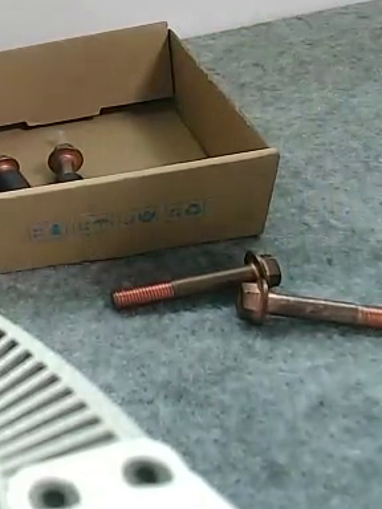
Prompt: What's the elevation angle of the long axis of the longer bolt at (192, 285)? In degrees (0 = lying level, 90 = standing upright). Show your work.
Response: Ends: left (113, 303); right (278, 264)
Axis, right to left (right, down, forward): (-0.93, 0.26, -0.26)
Up: (0.10, -0.72, -0.69)
Result: 6 deg

